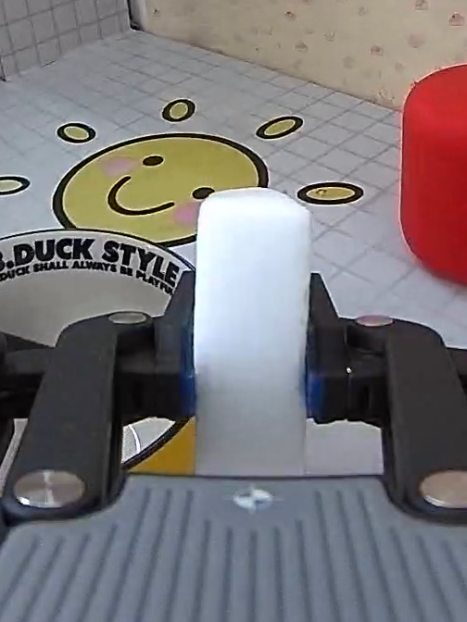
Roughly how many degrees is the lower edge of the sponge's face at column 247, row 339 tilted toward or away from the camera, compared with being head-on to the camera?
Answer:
Away from the camera by 10°.
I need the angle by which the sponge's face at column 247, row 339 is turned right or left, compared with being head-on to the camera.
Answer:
Right by 1°.
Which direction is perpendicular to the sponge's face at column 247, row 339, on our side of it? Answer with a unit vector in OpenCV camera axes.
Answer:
x=-0.01, y=0.13, z=-0.99
